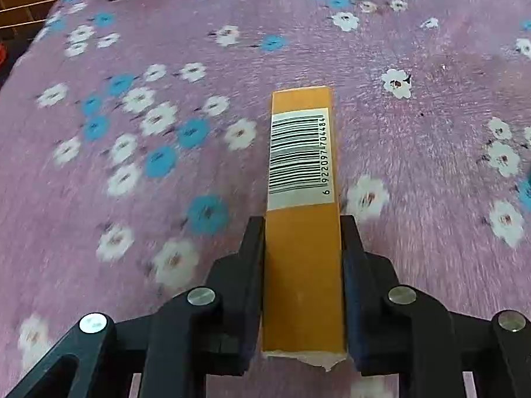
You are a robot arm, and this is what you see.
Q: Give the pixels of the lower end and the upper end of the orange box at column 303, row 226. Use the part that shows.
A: column 304, row 364 and column 302, row 86
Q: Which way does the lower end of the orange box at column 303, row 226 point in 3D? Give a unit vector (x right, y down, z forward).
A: x=-0.05, y=0.89, z=-0.46
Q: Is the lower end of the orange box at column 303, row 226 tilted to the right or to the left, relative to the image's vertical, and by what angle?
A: 0 degrees
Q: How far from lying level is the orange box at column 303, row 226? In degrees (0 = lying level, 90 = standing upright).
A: 2 degrees
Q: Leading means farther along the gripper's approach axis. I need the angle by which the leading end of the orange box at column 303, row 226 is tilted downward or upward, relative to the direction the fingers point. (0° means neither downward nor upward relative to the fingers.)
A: Upward by 37 degrees
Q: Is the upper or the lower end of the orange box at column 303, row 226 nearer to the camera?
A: The lower end
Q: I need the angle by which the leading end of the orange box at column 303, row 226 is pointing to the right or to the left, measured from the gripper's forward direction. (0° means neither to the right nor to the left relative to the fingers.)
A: 0 degrees
